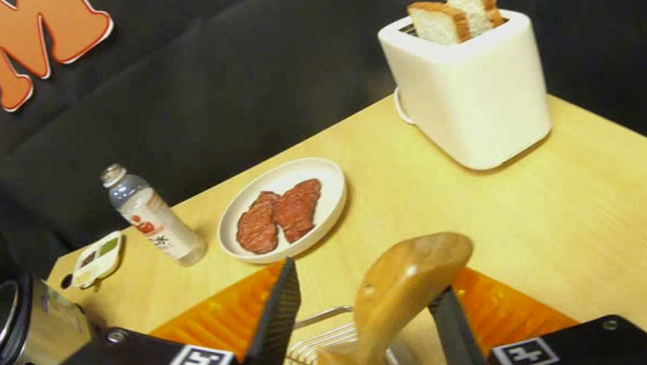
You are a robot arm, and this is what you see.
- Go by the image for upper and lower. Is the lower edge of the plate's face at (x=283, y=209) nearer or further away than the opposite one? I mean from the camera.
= nearer
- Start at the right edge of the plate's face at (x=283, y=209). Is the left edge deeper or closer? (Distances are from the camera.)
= deeper
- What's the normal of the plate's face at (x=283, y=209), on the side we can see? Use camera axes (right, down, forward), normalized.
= [-0.49, -0.67, -0.56]
